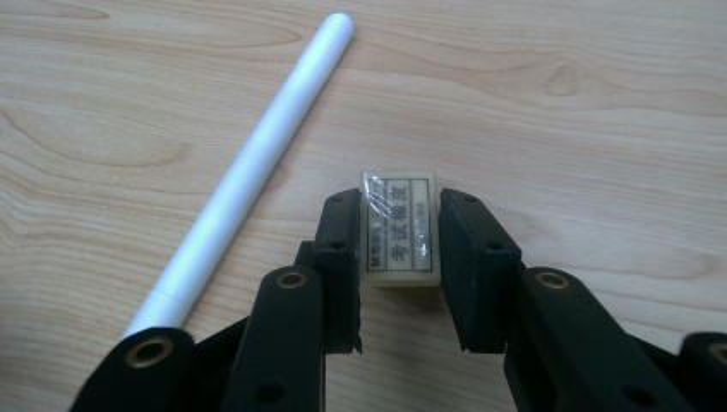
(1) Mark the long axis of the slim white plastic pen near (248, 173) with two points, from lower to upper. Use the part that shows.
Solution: (143, 343) and (347, 16)
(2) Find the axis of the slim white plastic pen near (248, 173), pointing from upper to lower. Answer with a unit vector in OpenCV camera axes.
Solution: [-0.42, 0.85, -0.30]
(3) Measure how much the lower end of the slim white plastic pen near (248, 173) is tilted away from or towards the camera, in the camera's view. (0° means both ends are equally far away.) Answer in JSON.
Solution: {"direction": "towards", "degrees": 17}
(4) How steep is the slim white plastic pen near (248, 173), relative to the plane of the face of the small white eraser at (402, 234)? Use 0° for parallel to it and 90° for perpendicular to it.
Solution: 5 degrees
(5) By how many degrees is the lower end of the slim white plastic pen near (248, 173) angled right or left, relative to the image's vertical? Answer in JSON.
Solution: {"direction": "left", "degrees": 32}
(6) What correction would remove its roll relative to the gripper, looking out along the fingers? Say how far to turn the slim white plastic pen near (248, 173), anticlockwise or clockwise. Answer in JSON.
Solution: {"turn": "anticlockwise", "degrees": 30}
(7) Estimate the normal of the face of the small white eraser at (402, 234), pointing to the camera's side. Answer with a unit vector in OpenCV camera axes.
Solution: [-0.04, -0.27, -0.96]
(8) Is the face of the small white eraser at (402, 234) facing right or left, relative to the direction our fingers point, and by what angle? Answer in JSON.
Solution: {"direction": "left", "degrees": 3}
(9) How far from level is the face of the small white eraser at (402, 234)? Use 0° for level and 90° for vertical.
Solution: 8 degrees
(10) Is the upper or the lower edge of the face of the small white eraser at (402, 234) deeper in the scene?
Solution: upper
